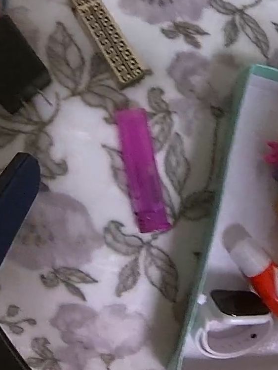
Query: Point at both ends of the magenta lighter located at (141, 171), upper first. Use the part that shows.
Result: (129, 108) and (154, 232)
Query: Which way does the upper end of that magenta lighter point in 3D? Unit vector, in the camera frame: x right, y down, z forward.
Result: [-0.19, -0.98, -0.01]
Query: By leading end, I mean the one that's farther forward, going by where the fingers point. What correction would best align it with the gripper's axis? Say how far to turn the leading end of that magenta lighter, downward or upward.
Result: turn it 54° down
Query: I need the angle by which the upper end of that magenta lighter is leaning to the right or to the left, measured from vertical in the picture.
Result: 11° left
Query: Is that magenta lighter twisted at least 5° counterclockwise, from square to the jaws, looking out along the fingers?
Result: yes
